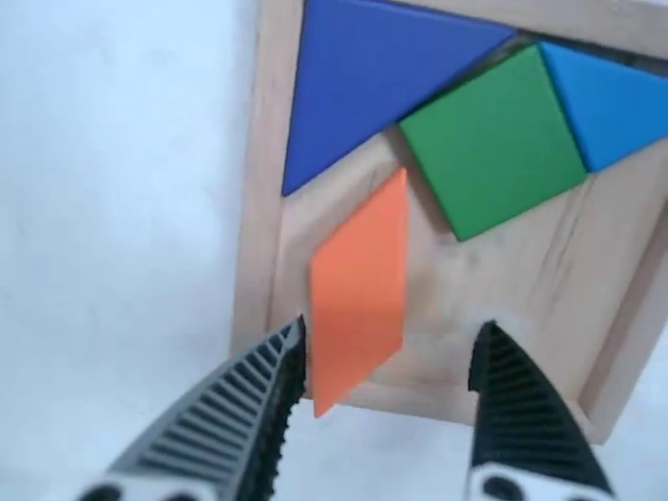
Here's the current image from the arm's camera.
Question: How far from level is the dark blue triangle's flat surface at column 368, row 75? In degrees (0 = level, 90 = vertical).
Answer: 2°

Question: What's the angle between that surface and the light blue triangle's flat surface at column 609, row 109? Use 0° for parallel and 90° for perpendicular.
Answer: 0°

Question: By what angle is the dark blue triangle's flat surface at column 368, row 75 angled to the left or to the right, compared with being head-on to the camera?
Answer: 0°

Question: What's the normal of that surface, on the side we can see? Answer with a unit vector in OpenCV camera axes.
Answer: [-0.06, 0.38, -0.92]

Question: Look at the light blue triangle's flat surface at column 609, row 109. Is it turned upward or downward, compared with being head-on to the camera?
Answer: down

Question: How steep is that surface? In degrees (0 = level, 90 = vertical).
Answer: 2°

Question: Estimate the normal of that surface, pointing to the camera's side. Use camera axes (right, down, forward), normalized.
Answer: [-0.06, 0.39, -0.92]

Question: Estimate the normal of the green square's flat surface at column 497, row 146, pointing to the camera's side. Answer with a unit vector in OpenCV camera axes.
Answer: [-0.04, 0.41, -0.91]

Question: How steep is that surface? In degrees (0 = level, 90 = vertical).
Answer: 2°

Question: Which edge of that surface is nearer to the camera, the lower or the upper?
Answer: upper

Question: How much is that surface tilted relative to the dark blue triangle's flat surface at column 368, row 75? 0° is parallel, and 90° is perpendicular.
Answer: 2°

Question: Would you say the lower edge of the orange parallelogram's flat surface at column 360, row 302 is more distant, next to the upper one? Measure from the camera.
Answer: yes

